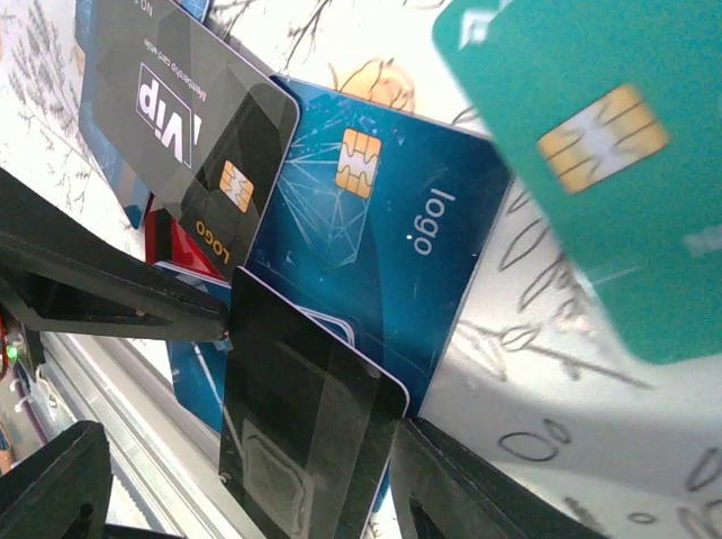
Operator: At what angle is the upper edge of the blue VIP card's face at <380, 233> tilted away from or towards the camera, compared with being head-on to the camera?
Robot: 16 degrees towards
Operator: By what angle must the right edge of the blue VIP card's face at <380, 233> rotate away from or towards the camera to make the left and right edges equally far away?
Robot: turn it 36 degrees away from the camera
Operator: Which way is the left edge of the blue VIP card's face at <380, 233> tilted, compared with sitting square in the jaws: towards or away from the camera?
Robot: away
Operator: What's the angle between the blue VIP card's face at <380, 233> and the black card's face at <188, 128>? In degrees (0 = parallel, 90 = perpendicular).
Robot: 1 degree
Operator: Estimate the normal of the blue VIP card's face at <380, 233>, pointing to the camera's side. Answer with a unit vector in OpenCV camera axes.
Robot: [-0.61, 0.27, -0.74]
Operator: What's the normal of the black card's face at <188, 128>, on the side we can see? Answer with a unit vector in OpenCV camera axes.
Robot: [-0.63, 0.26, -0.74]
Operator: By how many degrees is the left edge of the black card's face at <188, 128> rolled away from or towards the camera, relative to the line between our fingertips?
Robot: 49 degrees away
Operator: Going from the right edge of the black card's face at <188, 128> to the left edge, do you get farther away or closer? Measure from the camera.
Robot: farther away
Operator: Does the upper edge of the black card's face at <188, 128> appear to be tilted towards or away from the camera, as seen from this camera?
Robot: towards
